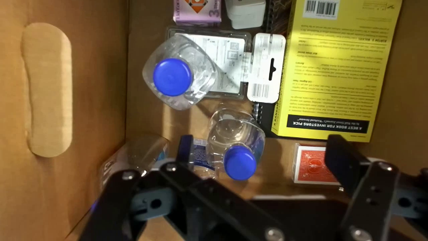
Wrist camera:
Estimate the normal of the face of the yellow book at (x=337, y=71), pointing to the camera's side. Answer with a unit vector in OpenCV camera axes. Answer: x=-0.03, y=0.20, z=-0.98
